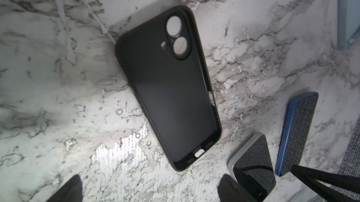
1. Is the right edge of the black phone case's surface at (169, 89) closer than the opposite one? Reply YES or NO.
NO
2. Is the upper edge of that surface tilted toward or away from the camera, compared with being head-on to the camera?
toward
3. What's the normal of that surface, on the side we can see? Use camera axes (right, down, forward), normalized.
x=0.57, y=0.28, z=-0.77
